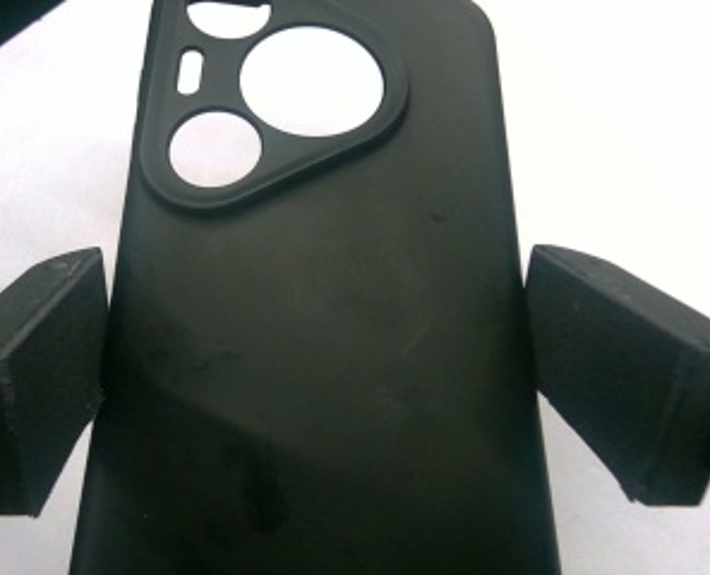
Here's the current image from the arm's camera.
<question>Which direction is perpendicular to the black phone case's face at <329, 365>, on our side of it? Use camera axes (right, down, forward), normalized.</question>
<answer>x=0.10, y=-0.31, z=-0.95</answer>
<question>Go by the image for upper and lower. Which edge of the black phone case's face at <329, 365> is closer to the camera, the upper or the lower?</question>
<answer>the lower edge</answer>
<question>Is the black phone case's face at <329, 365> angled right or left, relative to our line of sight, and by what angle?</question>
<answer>3 degrees right</answer>
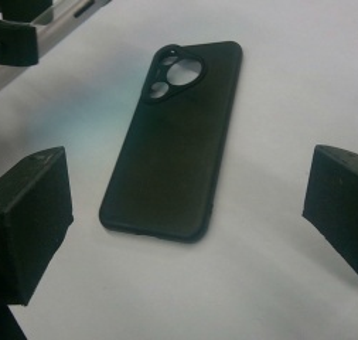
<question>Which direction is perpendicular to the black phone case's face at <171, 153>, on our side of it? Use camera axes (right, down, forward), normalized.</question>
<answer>x=-0.32, y=-0.45, z=-0.83</answer>
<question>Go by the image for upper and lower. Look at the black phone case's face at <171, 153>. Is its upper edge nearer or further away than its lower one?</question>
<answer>further away</answer>
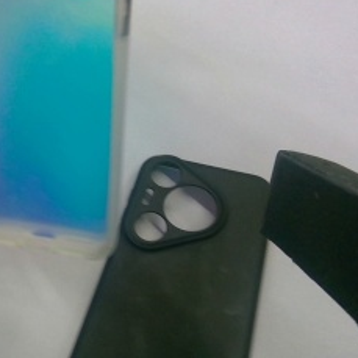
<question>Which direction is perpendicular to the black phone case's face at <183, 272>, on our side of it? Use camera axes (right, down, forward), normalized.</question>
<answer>x=0.04, y=-0.52, z=-0.85</answer>
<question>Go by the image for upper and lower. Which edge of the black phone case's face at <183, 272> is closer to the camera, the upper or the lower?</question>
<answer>the lower edge</answer>
